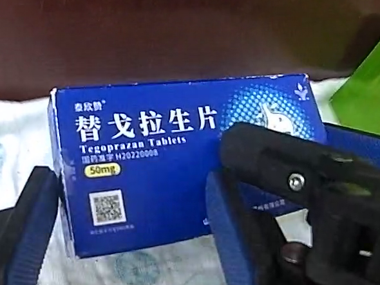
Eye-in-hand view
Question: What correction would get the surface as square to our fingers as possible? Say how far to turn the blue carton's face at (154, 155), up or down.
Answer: Turn it down by 27 degrees.

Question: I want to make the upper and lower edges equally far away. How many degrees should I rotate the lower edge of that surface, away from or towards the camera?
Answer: Turn it away from the camera by 1 degree.

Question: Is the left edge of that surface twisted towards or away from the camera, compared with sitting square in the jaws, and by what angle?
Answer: Towards the camera by 14 degrees.

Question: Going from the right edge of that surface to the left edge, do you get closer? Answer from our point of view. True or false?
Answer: True.

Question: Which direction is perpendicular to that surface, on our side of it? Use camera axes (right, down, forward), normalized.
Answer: [0.38, -0.04, -0.92]

